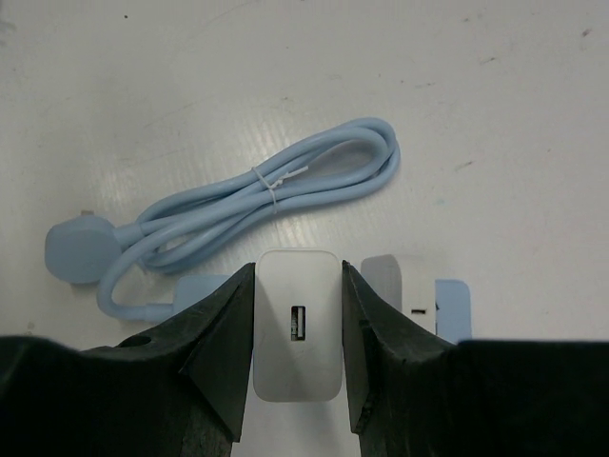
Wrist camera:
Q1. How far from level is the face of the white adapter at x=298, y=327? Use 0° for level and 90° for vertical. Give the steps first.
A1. Normal (right, down, forward): (0.06, -0.15, -0.99)
Up: (0.11, -0.13, -0.99)
Result: 3 degrees

